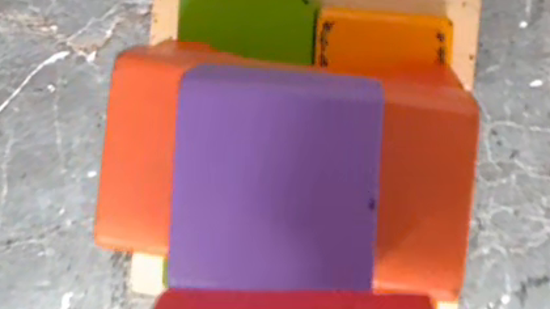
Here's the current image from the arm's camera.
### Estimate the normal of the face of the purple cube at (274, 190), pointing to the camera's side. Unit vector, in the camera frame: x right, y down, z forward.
[-0.11, 0.20, -0.97]

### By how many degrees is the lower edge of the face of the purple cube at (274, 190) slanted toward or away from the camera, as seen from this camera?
14° away from the camera.

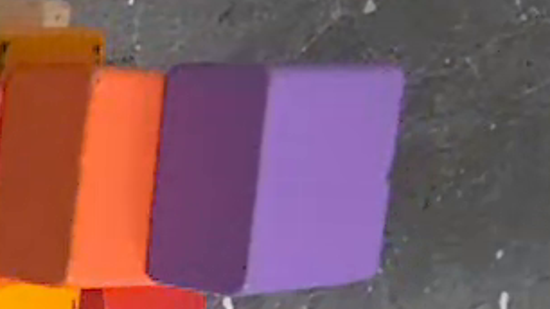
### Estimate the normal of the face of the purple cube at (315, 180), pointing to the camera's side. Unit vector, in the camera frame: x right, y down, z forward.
[0.85, 0.08, -0.52]

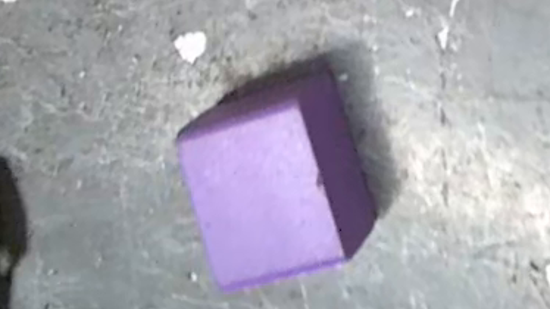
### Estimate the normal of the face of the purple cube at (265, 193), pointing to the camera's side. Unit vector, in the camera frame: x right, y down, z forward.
[-0.48, 0.34, -0.81]

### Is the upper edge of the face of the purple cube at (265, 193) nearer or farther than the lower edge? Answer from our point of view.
Nearer.

